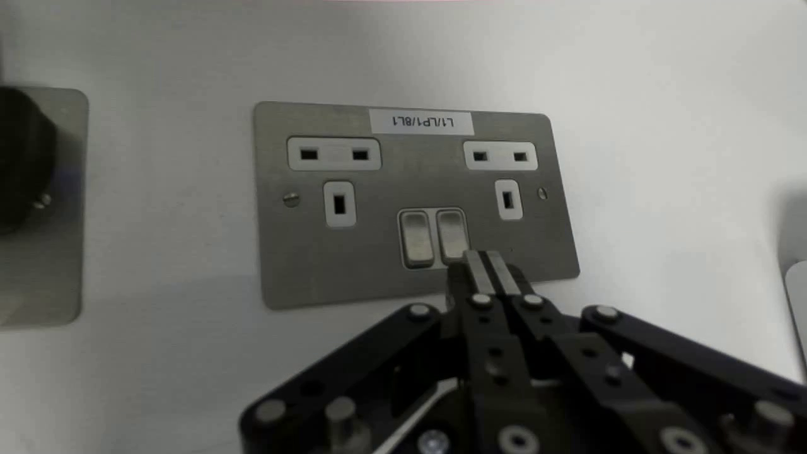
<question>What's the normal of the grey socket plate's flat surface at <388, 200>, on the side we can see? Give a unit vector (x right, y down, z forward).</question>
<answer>[0.30, -0.24, -0.93]</answer>
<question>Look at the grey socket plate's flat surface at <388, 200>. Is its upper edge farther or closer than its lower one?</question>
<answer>Farther.</answer>
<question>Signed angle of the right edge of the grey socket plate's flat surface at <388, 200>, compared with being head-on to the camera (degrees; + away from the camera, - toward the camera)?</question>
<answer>16</answer>
